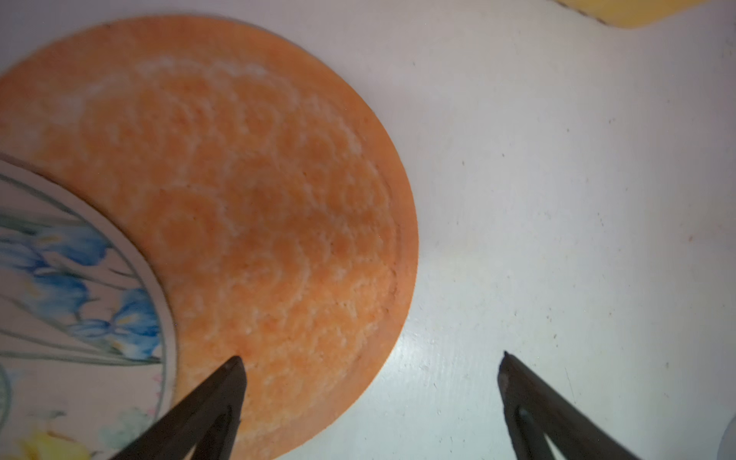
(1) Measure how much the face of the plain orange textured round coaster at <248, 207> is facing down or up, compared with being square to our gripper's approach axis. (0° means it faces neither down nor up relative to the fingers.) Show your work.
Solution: Normal (right, down, forward): [0.32, 0.10, -0.94]
Fingers: [0.00, -0.46, 0.89]
Result: Up by 21°
